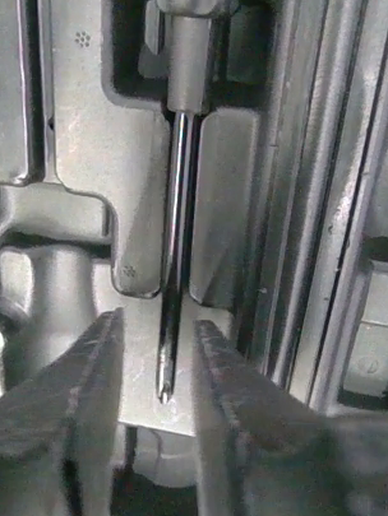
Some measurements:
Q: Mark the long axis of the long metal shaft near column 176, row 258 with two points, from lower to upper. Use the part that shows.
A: column 163, row 402 and column 189, row 113
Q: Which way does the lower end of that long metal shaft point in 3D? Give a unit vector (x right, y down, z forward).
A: x=-0.09, y=0.86, z=0.50
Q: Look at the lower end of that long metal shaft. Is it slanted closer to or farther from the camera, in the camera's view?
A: Farther.
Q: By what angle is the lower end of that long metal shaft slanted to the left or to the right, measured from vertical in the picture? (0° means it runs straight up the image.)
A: Left by 5 degrees.
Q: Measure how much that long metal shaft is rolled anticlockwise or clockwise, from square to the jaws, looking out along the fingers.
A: Clockwise by 4 degrees.
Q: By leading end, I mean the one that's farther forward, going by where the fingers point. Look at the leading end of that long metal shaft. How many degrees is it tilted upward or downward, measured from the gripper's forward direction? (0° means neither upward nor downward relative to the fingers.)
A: Up by 71 degrees.
